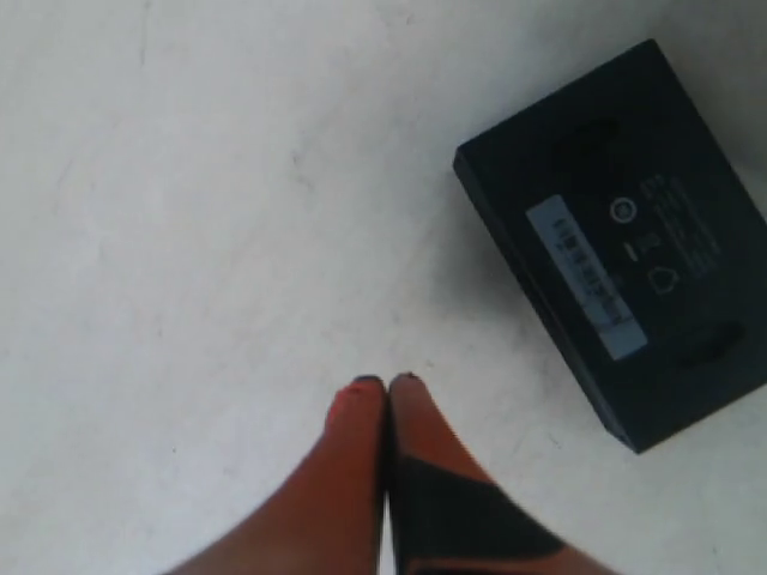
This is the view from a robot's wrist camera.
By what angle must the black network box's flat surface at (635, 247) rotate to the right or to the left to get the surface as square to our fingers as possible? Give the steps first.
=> Normal (right, down, forward): [-0.06, -0.02, -1.00]
Fingers: [0.00, -0.39, 0.92]
Result: Turn it to the right by 4°.
